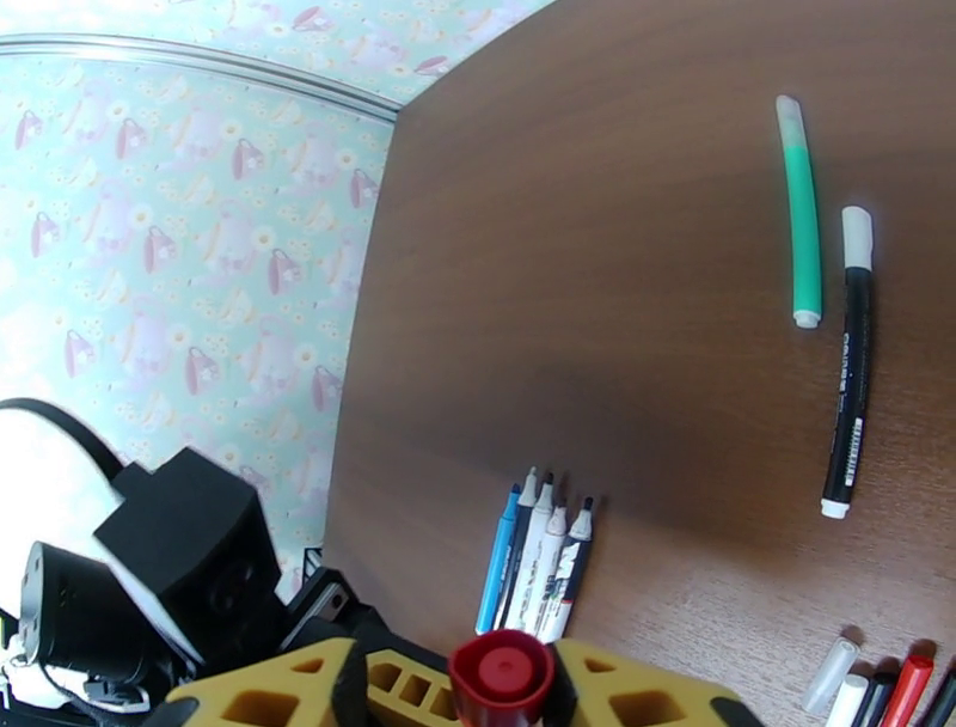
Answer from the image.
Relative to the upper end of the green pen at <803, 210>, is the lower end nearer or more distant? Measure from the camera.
Nearer.
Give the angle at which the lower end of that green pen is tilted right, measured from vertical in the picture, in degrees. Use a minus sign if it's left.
6
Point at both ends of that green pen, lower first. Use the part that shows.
<807, 327> and <784, 96>
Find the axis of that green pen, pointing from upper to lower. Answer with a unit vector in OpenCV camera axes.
[-0.13, 0.99, -0.08]
